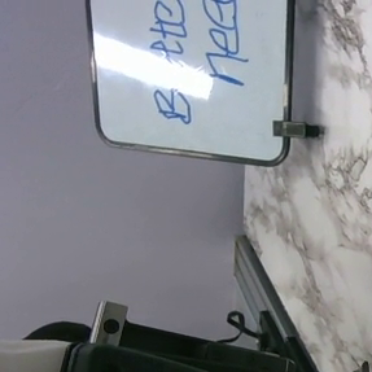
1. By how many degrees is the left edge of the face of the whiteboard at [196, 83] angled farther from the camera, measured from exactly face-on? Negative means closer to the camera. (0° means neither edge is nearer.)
39
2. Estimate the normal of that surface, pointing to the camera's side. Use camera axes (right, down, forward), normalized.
(-0.64, 0.07, -0.76)
